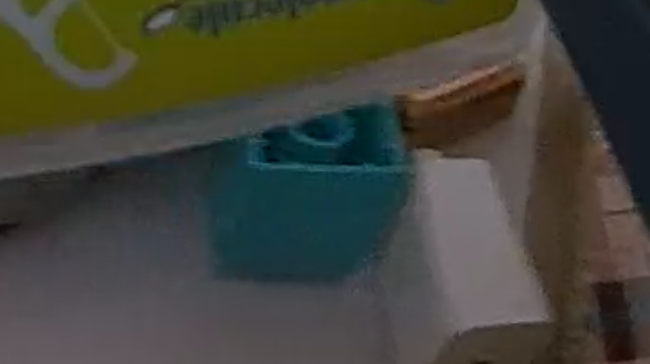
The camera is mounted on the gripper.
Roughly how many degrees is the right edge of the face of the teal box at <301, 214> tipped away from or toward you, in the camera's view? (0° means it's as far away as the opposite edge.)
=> 7° away from me.
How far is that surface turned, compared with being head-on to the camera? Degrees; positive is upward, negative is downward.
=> -50
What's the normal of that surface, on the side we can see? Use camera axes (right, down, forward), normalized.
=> [0.10, 0.75, -0.66]
